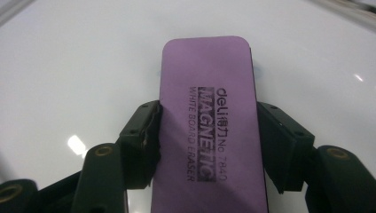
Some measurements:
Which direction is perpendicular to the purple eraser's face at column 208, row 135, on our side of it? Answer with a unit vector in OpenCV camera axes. x=-0.11, y=-0.33, z=-0.94
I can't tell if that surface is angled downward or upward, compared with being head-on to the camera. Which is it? Up.
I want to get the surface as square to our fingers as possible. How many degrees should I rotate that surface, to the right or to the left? Turn it 8 degrees right.
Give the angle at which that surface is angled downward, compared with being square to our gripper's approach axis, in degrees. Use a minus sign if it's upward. -37
